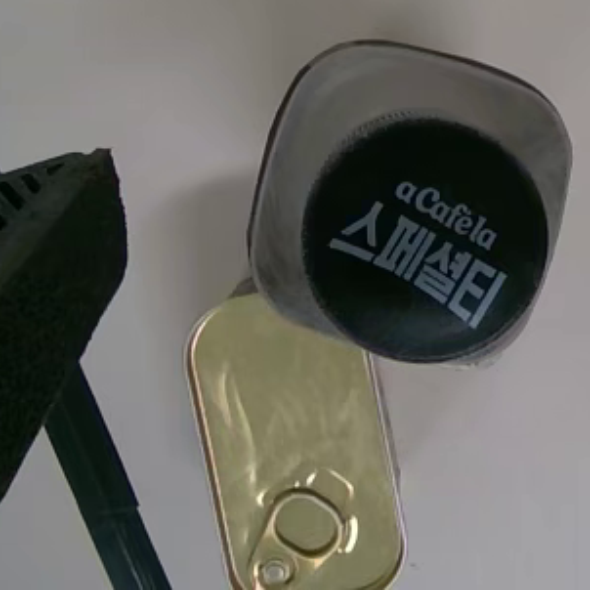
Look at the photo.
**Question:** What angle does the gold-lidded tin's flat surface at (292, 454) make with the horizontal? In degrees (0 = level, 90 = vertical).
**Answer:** 3°

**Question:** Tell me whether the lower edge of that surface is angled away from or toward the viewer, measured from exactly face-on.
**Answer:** away

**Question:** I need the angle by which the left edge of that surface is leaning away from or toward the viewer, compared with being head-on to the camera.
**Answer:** 8° away

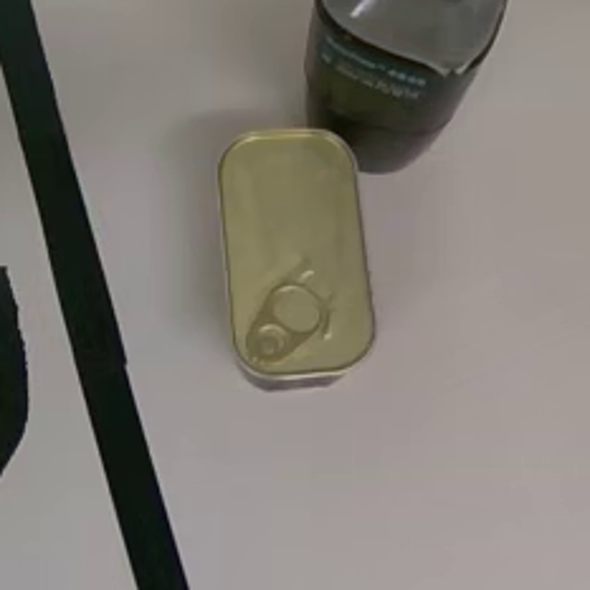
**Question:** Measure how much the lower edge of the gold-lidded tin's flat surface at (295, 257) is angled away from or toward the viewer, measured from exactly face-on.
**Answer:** 15° toward

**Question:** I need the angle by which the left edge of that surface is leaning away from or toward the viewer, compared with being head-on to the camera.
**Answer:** 3° toward

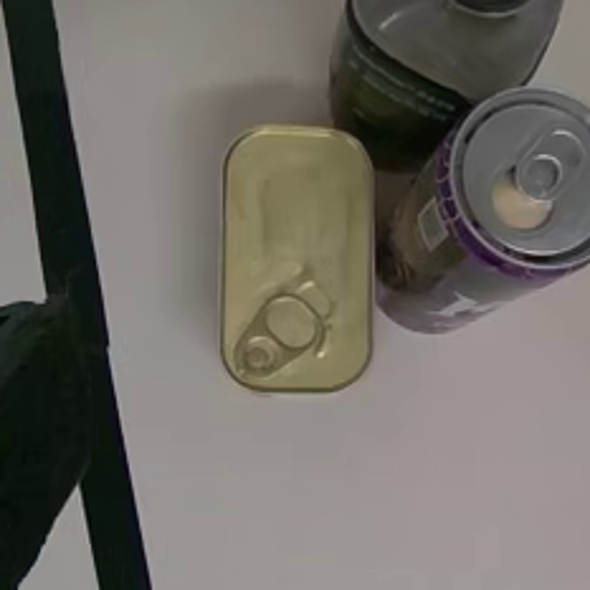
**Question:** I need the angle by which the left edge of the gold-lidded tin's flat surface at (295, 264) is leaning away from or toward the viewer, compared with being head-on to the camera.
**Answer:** 3° toward

